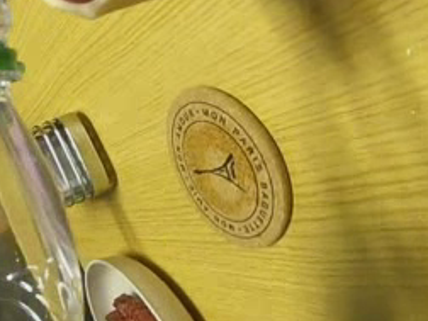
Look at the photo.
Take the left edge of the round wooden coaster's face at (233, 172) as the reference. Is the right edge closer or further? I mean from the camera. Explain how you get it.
Normal (right, down, forward): x=-0.74, y=0.35, z=-0.57
Result: closer
